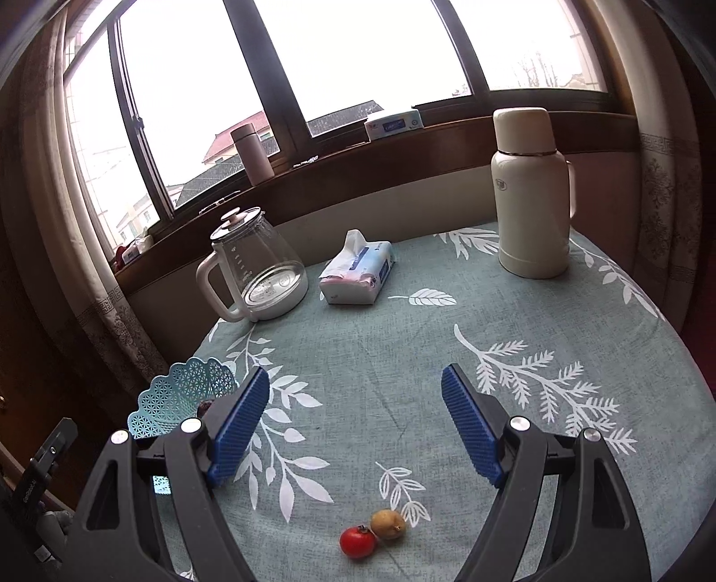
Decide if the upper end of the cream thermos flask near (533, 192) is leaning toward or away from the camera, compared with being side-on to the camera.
Toward.
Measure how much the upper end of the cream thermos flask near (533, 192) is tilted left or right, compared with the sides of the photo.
4 degrees left.
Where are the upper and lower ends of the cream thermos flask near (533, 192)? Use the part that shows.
(522, 107) and (533, 278)
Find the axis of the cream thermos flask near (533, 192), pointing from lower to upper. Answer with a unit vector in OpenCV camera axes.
[-0.25, -0.85, -0.47]
